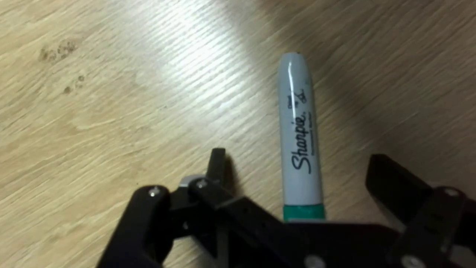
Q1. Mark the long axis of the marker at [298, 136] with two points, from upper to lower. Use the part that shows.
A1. [292, 52] and [305, 220]

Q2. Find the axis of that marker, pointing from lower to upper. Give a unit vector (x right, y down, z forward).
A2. (-0.05, -0.99, 0.14)

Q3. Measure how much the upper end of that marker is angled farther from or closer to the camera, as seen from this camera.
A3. Farther by 8°

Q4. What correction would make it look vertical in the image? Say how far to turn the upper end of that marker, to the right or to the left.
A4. Turn it right by 5°

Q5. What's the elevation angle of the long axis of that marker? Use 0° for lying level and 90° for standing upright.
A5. 2°

